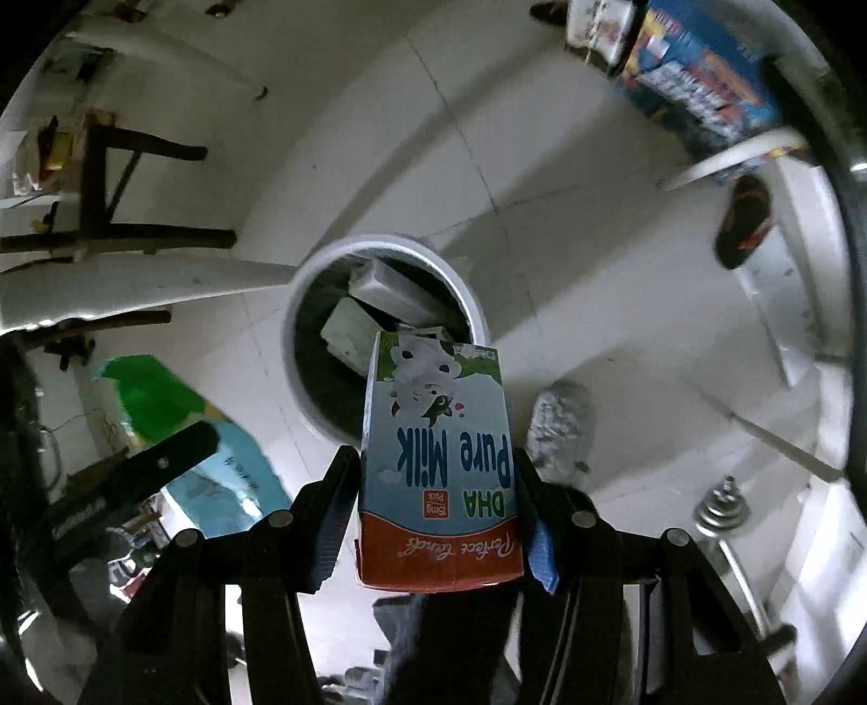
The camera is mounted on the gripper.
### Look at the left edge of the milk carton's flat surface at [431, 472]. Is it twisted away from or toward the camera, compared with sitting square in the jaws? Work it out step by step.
Normal (right, down, forward): (0.19, -0.55, -0.81)
Line between the fingertips: (1.00, 0.00, 0.01)
Result: toward

